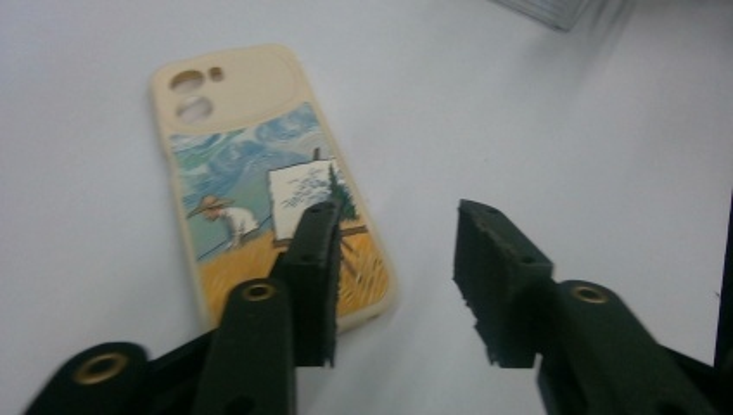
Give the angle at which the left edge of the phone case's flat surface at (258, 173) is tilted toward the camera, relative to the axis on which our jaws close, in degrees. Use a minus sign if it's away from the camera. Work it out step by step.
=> Normal (right, down, forward): [0.09, -0.48, -0.87]
Line between the fingertips: [1.00, 0.00, 0.00]
Result: 5
